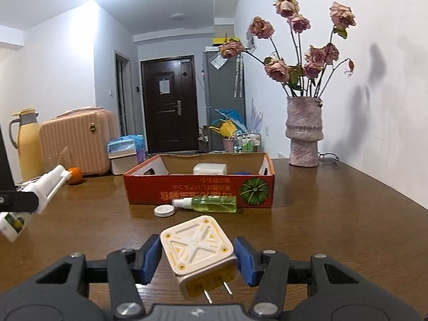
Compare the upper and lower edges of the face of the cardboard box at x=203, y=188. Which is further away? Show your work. Normal (right, down, forward): [-0.14, 0.26, -0.96]
Result: lower
